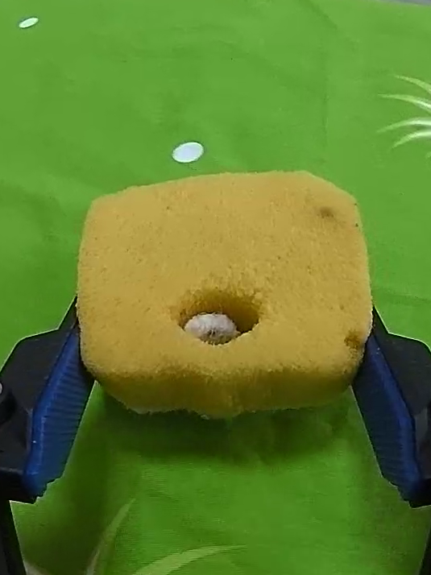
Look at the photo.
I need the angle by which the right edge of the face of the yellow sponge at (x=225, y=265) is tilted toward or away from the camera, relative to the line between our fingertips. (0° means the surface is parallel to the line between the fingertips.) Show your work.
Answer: Normal (right, down, forward): (-0.08, -0.48, -0.87)
Line between the fingertips: (1.00, 0.00, -0.01)
Result: toward the camera by 5°
